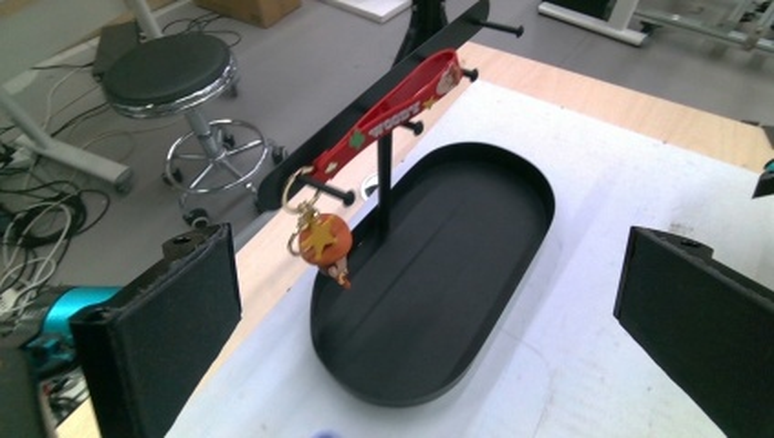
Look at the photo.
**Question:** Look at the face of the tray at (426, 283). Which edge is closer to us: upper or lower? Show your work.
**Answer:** Normal (right, down, forward): (-0.03, -0.59, -0.81)
Result: lower

